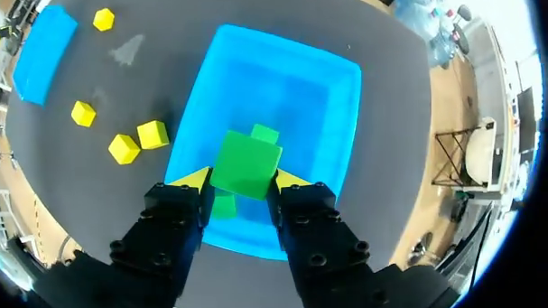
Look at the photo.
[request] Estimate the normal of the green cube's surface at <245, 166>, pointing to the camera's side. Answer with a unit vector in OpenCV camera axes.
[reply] (0.13, 0.00, -0.99)
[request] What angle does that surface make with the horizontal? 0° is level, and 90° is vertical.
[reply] 4°.
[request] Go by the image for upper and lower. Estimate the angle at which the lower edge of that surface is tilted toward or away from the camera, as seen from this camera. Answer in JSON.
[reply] {"direction": "away", "degrees": 4}
